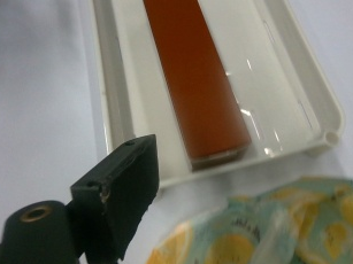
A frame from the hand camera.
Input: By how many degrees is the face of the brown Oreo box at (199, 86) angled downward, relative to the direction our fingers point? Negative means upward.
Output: -39
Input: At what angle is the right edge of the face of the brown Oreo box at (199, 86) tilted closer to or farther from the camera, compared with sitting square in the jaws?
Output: Farther from the camera by 8°.
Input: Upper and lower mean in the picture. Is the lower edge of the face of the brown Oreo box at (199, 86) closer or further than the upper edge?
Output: Closer.
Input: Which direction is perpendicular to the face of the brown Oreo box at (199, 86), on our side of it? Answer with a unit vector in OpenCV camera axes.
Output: (-0.07, -0.37, -0.93)
